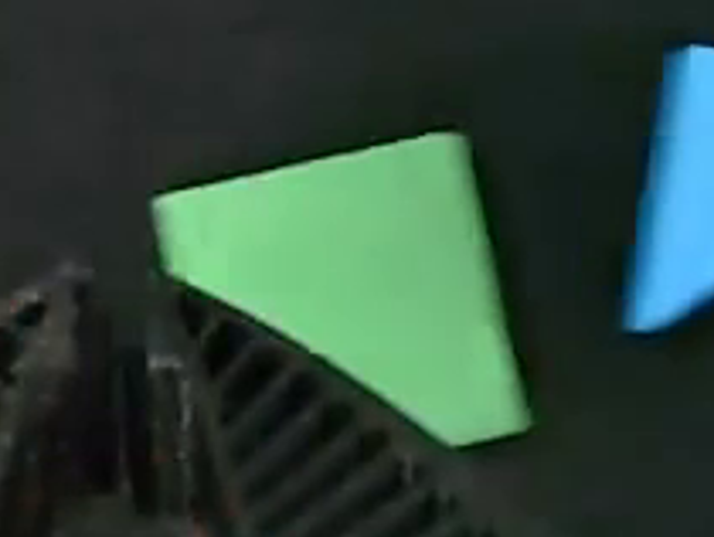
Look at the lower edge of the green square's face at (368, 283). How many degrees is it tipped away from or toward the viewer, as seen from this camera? Toward the viewer by 5°.
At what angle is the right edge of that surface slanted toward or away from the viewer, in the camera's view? Away from the viewer by 8°.
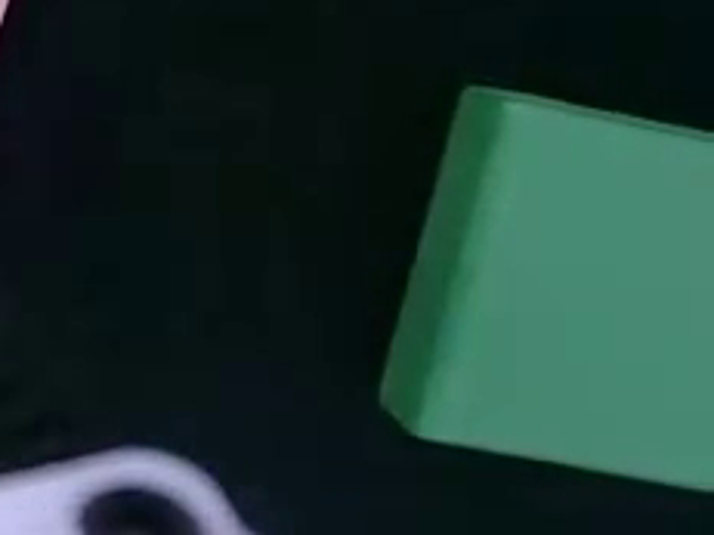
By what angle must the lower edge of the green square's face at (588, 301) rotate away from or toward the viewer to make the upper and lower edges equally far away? Turn it toward the viewer by 22°.
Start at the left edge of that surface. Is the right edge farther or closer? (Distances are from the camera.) Farther.
